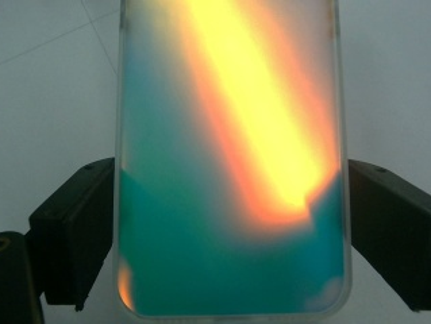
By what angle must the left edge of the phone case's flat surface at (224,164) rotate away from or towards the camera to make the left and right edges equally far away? turn it 4 degrees away from the camera
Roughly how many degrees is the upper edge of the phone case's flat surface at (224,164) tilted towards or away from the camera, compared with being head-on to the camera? 5 degrees away
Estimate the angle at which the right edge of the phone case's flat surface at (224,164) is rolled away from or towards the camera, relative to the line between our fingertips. 1 degree towards
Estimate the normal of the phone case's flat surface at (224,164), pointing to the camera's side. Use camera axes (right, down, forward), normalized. x=0.03, y=-0.10, z=-0.99
